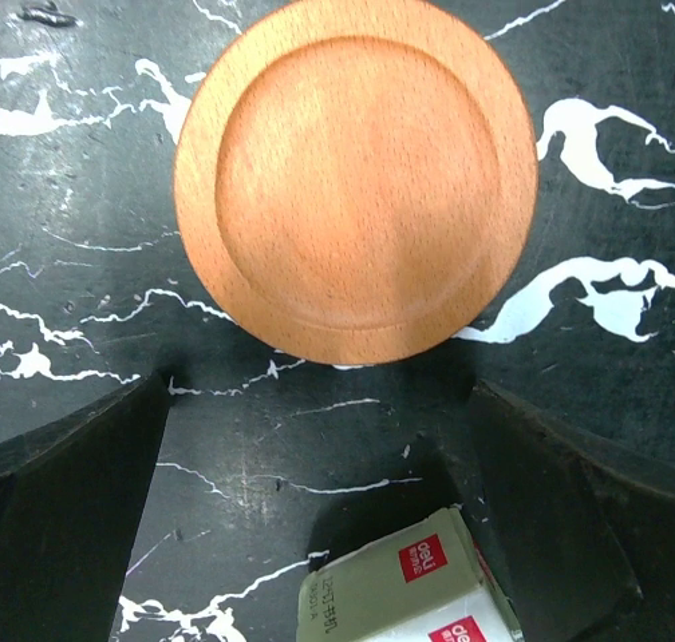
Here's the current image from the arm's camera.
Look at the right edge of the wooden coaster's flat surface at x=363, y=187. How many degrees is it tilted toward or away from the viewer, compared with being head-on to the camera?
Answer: Away by 3 degrees
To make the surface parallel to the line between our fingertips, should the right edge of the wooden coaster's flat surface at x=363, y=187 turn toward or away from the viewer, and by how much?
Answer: Turn it away from the viewer by 1 degree
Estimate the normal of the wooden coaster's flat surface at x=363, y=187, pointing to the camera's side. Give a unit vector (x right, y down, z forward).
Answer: [0.01, 0.27, -0.96]
